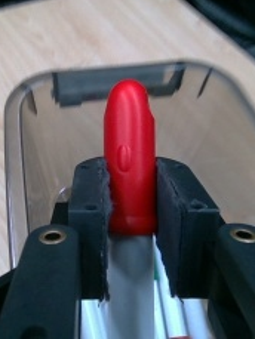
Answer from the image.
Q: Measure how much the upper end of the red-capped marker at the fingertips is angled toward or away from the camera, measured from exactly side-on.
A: 16° away
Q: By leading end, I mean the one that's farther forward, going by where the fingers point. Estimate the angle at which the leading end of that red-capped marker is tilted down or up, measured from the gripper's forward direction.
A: 58° up
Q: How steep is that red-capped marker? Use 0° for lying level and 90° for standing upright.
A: 19°
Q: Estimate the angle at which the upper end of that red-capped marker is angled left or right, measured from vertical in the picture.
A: 2° left
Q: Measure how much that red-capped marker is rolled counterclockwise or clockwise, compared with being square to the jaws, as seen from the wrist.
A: 1° counterclockwise
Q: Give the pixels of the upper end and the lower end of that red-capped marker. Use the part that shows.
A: <128, 80> and <134, 234>
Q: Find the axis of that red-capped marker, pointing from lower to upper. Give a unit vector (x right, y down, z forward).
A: [-0.04, -0.97, 0.23]
